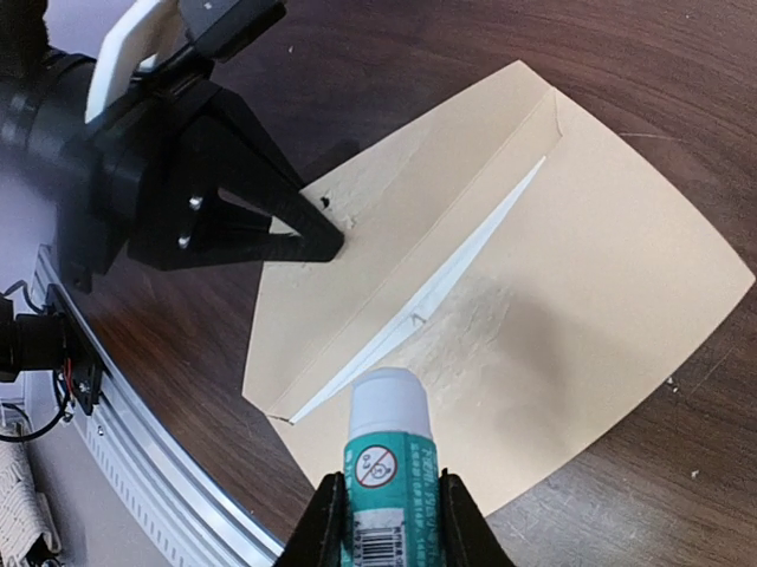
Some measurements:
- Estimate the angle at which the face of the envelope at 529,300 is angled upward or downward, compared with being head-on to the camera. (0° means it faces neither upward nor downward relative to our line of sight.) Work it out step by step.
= Normal (right, down, forward): (-0.42, -0.05, -0.90)
Result: Upward by 1 degree.
